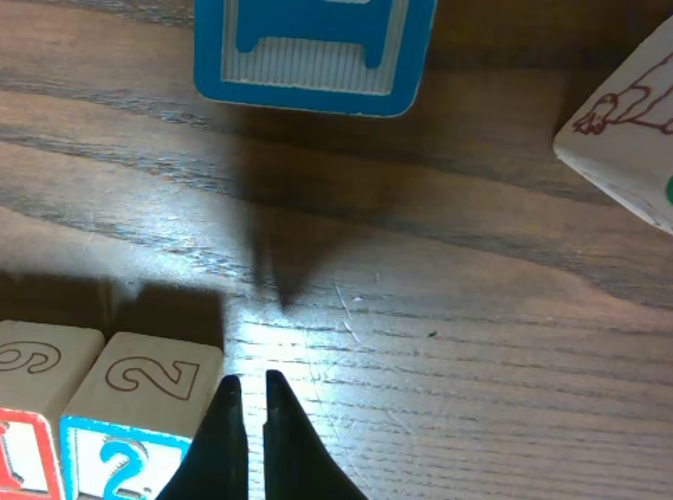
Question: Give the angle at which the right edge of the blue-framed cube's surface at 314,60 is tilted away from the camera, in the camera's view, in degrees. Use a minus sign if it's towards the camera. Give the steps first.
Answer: Normal (right, down, forward): x=0.06, y=0.42, z=-0.91
Result: 1

